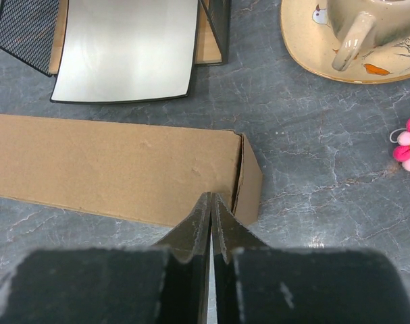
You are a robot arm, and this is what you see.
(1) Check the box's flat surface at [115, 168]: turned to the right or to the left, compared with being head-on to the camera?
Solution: Left.
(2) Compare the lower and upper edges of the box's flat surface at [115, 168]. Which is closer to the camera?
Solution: Lower.
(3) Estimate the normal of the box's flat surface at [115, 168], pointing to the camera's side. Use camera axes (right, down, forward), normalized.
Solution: x=-0.24, y=-0.20, z=-0.95
